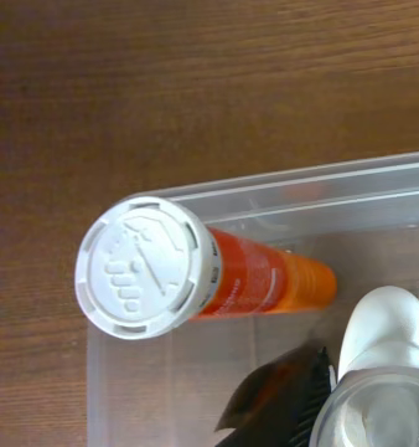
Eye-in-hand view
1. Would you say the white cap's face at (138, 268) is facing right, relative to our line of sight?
no
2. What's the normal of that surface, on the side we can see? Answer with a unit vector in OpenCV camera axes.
x=-0.51, y=-0.20, z=-0.84
